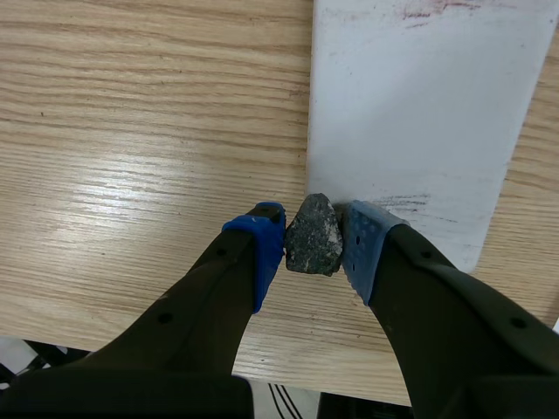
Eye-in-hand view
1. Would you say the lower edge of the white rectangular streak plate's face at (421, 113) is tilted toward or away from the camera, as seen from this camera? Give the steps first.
Normal (right, down, forward): (-0.14, 0.44, -0.89)
Result: Away from the camera
